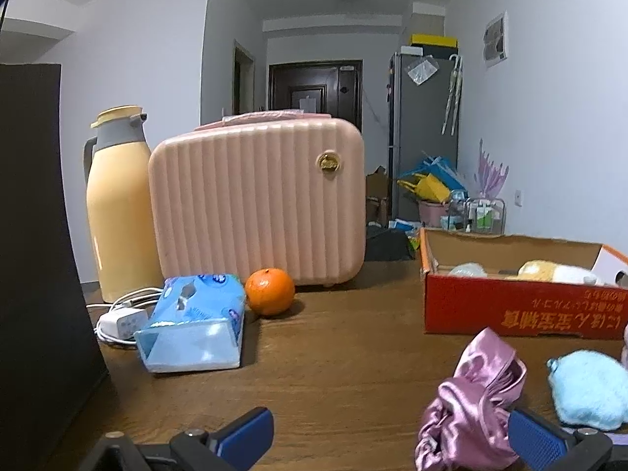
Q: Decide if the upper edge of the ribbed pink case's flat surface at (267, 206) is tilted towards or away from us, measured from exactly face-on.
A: Towards us
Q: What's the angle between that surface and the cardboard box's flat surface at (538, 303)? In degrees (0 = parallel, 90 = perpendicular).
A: 13 deg
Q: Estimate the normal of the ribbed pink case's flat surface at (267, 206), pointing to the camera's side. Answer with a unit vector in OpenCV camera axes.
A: (-0.03, 0.23, -0.97)
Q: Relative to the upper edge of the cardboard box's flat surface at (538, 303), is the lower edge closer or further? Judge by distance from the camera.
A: Further
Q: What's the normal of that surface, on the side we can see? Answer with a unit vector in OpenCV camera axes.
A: (-0.25, 0.28, -0.93)
